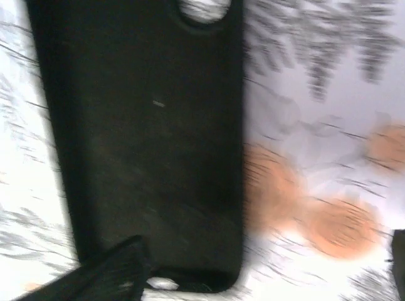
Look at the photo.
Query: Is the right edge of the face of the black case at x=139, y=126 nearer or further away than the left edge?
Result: nearer
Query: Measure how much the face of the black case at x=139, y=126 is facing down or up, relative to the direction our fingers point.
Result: 9° up
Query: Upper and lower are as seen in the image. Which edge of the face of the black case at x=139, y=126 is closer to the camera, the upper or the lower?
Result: upper
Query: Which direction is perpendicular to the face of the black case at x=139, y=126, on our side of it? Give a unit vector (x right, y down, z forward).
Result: x=-0.36, y=0.28, z=-0.89
